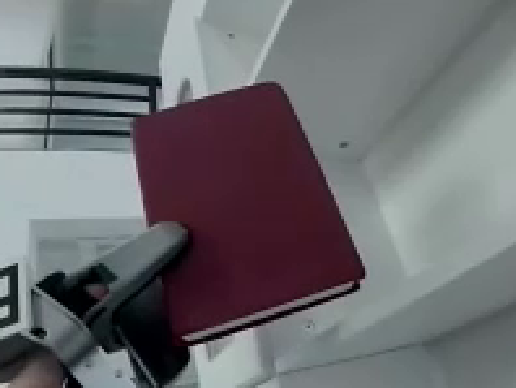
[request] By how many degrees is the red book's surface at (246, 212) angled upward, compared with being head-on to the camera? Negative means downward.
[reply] 28
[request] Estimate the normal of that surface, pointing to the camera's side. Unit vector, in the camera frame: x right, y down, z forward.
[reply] (-0.05, -0.51, -0.86)
